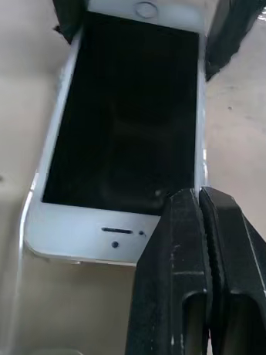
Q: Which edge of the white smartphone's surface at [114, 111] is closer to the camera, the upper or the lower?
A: the lower edge
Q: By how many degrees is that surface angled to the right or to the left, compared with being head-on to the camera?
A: to the right by 2 degrees
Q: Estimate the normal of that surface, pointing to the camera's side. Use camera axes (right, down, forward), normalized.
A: (0.08, -0.34, -0.94)
